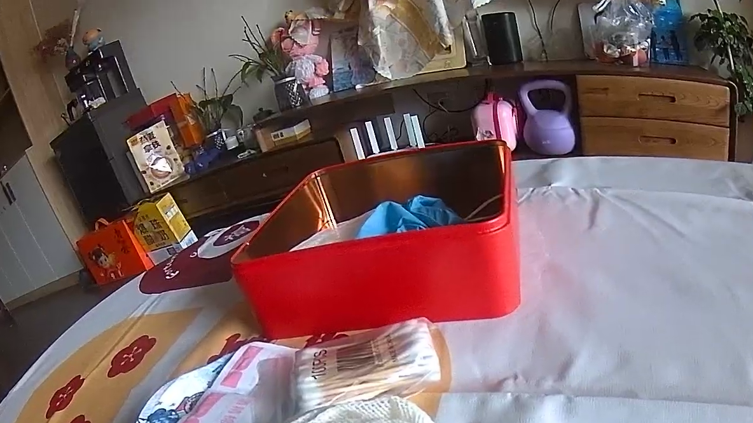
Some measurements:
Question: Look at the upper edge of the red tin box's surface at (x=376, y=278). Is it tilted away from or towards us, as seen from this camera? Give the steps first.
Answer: Normal (right, down, forward): x=-0.22, y=0.42, z=-0.88
Result: Towards us

